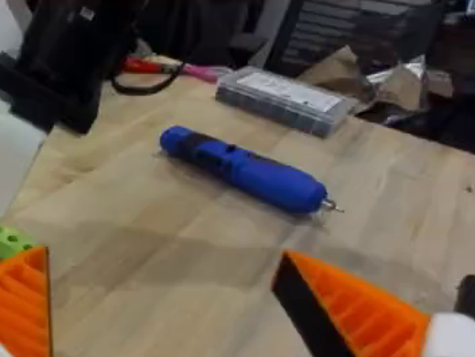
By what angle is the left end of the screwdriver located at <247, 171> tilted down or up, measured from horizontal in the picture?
23 degrees up
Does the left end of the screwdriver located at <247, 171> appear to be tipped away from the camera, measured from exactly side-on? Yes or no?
yes
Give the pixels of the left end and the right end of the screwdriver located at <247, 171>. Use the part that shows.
<162, 134> and <342, 211>
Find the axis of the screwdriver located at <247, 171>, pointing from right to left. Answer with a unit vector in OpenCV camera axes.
x=-0.85, y=-0.41, z=0.33
